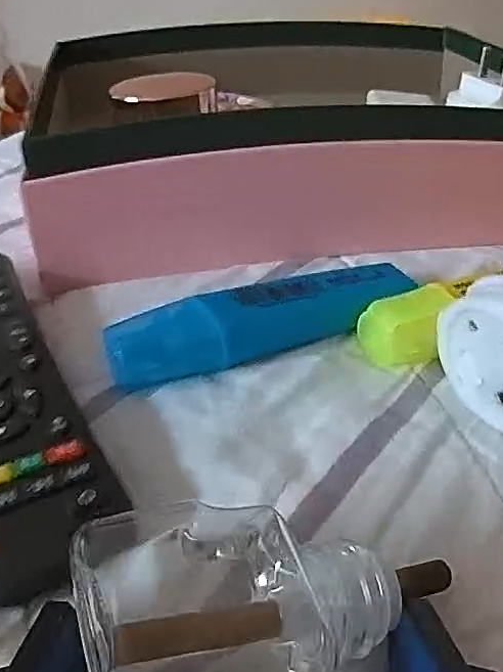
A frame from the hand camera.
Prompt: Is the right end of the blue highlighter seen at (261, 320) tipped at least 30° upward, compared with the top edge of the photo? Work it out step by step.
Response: Ends: right (414, 277); left (109, 367)
Result: No.

